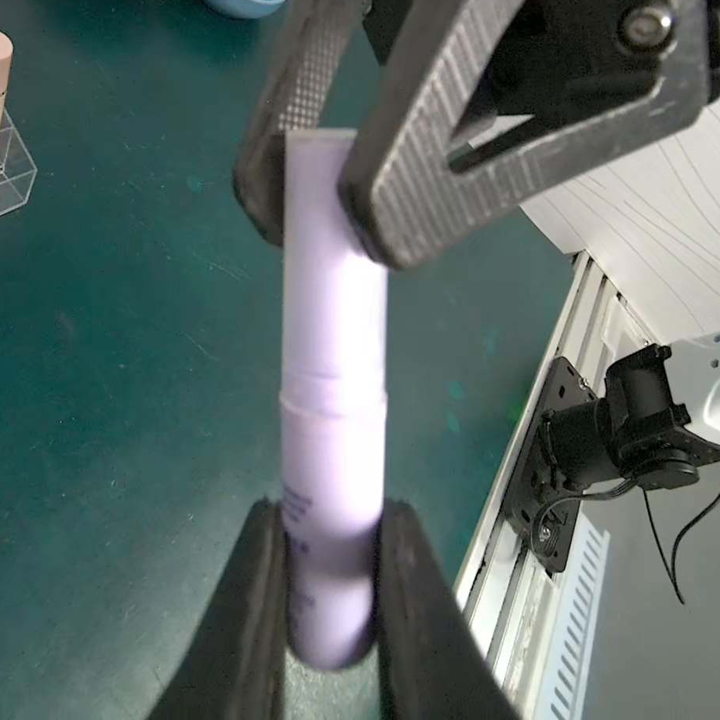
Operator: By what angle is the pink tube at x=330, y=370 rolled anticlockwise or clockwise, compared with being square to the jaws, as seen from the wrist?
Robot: anticlockwise by 3°
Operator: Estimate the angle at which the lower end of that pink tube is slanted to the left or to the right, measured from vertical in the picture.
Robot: right by 3°
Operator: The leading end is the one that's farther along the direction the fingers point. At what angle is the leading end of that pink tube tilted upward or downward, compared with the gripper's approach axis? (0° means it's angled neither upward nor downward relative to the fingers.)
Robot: up by 69°
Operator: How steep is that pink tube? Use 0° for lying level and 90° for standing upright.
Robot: 30°
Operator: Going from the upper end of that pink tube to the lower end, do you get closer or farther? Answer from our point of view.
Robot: farther
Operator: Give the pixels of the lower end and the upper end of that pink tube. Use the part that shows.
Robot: x=348, y=668 and x=316, y=129
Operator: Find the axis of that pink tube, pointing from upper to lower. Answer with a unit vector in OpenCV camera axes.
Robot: x=0.05, y=0.94, z=0.32
